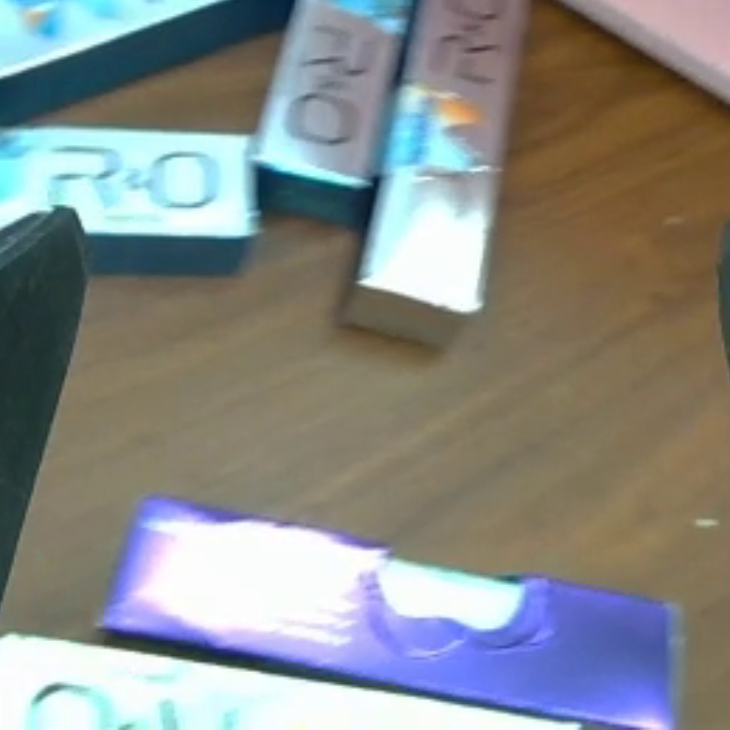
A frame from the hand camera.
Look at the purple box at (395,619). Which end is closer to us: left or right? Left
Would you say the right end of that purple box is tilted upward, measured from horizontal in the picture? No
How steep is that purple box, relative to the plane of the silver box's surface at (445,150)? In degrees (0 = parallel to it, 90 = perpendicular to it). 2 degrees
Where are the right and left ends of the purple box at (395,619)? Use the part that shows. (677,676) and (118,561)
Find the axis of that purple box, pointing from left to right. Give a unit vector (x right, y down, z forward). (0.97, 0.23, 0.08)
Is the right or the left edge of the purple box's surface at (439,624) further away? Right
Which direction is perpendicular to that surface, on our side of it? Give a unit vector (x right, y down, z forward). (0.14, -0.30, -0.94)
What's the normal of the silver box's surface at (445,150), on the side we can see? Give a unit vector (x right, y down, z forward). (0.19, -0.36, -0.92)
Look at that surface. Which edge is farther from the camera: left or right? Right
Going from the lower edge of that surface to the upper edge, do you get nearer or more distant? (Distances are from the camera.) More distant
